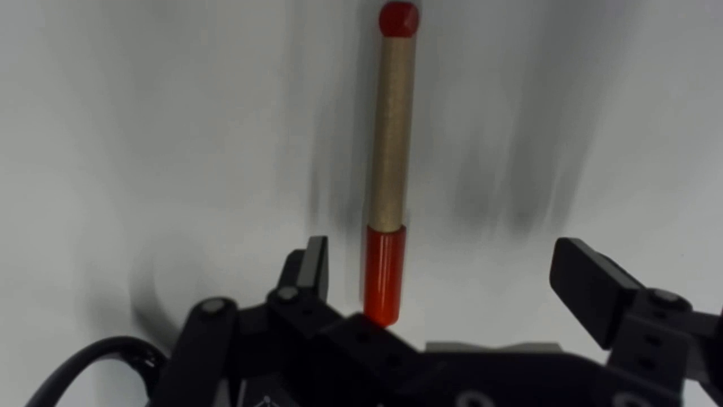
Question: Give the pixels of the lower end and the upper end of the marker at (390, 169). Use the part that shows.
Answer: (379, 325) and (401, 1)

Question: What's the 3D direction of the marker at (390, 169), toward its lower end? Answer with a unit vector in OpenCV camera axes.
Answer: [-0.04, 0.94, 0.33]

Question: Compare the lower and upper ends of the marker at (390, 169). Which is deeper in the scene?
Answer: the lower end

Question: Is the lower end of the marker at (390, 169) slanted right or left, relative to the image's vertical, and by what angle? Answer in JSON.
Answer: {"direction": "left", "degrees": 4}

